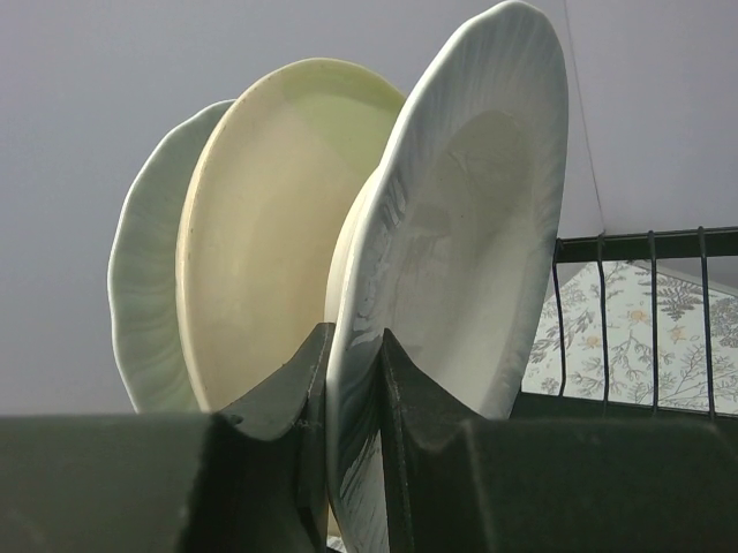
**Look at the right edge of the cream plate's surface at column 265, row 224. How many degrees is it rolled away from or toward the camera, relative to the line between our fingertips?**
Away from the camera by 54°.

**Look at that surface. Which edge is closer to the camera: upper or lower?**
The lower edge.

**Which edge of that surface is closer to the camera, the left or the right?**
The left edge.

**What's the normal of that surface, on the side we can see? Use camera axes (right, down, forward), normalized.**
(0.82, -0.09, -0.57)

